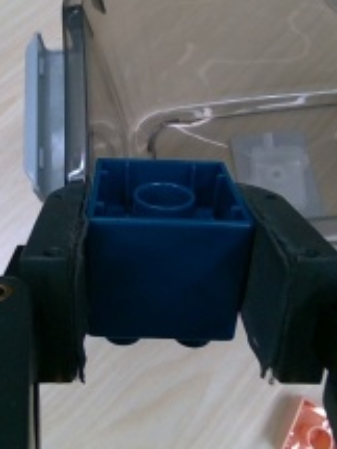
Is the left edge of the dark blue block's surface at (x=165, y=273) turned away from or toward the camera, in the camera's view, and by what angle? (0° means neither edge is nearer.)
Toward by 5 degrees
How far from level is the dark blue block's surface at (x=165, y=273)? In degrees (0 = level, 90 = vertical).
40 degrees
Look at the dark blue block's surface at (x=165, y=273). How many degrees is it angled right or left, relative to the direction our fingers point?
0 degrees
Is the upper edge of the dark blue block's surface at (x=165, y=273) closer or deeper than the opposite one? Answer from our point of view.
Closer
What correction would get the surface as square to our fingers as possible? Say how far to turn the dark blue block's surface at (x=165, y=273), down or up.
0 degrees
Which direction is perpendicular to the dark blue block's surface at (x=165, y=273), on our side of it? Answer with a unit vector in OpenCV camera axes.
(0.09, 0.35, -0.93)
